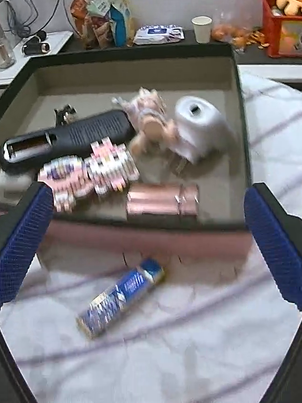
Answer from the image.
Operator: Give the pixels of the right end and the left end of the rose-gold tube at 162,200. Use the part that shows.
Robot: 199,201 and 126,199
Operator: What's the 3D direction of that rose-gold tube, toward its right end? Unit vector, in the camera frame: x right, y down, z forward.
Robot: [0.98, 0.04, -0.20]
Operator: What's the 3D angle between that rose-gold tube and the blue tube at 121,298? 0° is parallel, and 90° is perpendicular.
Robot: 51 degrees
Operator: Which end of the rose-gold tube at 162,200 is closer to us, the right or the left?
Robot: right
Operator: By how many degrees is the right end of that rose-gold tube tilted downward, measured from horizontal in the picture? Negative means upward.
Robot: 1
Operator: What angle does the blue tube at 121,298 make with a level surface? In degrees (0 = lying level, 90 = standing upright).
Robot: 0 degrees
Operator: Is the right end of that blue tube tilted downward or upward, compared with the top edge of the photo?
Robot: up
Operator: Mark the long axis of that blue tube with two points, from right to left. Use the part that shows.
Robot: 160,264 and 81,329
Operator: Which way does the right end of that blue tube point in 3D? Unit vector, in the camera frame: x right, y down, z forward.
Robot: [0.72, -0.64, 0.27]
